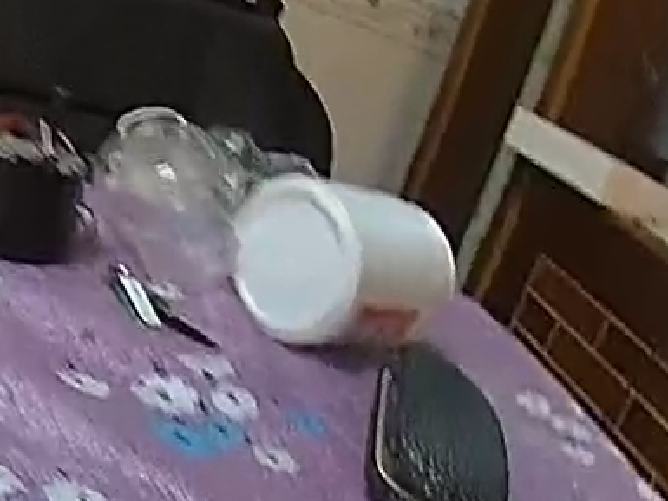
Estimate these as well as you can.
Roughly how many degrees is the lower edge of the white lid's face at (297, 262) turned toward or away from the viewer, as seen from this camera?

3 deg toward

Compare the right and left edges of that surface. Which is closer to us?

right

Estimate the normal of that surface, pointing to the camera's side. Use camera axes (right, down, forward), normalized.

x=-0.53, y=-0.06, z=-0.84

